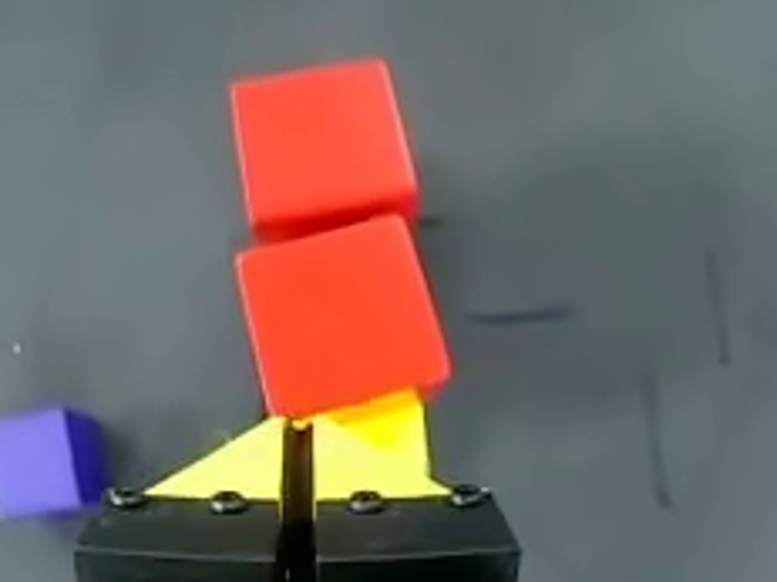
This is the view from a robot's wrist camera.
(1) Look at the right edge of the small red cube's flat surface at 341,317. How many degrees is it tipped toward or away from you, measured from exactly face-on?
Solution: 3° toward
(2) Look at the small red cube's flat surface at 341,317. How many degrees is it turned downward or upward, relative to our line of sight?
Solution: 13° up
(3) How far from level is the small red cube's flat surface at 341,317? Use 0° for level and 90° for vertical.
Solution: 2°
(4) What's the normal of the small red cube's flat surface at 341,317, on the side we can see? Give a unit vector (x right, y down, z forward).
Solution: [0.01, -0.27, -0.96]
